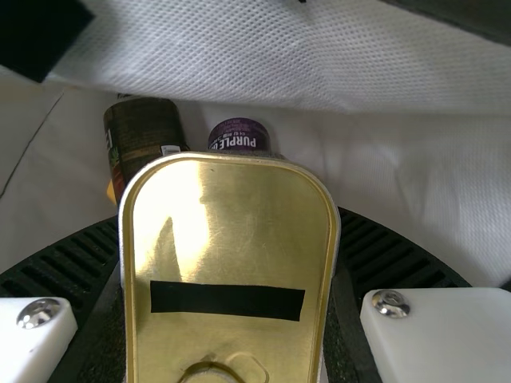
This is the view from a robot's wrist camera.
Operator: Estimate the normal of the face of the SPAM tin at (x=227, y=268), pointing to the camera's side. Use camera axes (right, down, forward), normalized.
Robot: x=0.04, y=0.14, z=-0.99
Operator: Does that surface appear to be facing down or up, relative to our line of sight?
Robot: Down.
